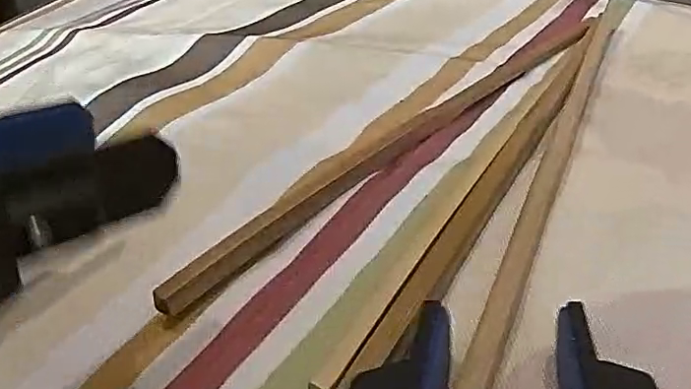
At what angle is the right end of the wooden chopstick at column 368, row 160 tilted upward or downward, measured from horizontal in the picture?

33 deg up

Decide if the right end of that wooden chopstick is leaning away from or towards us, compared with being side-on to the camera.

Away

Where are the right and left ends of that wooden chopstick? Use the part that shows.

column 590, row 21 and column 155, row 306

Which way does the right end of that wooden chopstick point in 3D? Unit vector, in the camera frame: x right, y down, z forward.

x=0.71, y=-0.48, z=0.52

